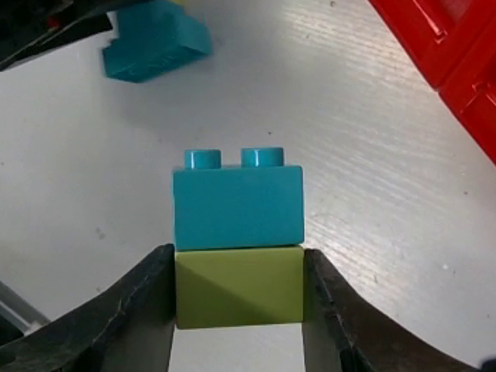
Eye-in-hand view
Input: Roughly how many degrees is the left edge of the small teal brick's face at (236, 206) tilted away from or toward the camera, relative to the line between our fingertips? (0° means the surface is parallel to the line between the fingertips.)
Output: toward by 7°
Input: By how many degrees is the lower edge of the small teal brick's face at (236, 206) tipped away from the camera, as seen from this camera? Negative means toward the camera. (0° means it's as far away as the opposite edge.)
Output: 0
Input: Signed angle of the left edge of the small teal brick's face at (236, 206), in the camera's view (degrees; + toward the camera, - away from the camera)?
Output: 4
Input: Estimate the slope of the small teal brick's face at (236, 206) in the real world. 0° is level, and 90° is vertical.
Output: 34°
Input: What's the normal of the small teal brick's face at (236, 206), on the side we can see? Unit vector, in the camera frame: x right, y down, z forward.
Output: x=0.09, y=-0.03, z=-1.00
